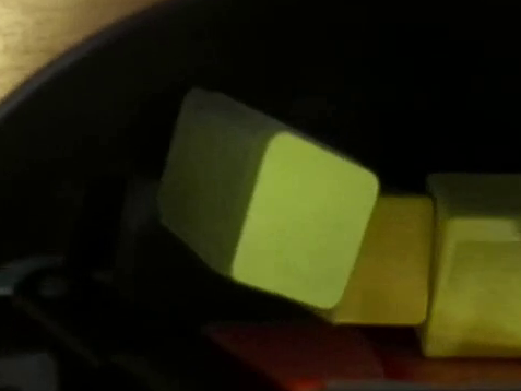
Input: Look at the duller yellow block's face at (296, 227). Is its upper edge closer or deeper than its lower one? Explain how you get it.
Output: Normal (right, down, forward): x=0.37, y=0.35, z=-0.86
Result: Closer.
